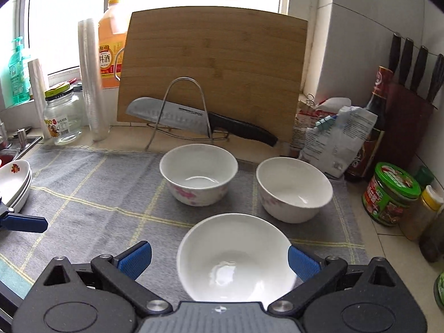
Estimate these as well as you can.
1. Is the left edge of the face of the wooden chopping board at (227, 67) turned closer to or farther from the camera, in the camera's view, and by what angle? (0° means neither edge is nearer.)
5° farther from the camera
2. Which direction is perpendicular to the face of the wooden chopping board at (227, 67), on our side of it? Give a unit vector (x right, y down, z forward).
[-0.11, 0.26, -0.96]
